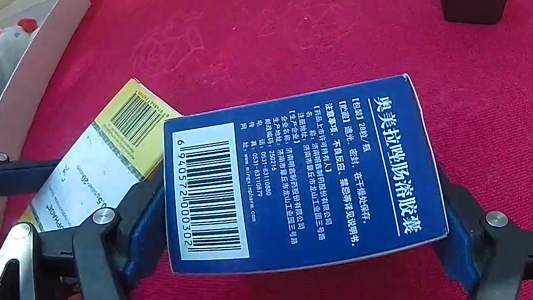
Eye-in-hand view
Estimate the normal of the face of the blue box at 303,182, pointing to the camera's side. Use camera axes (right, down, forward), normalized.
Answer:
(-0.25, -0.28, -0.93)
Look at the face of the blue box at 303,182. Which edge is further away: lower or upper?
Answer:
upper
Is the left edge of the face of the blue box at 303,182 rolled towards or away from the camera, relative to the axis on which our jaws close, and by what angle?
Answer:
9° away
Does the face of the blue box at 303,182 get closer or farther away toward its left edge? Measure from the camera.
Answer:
farther away
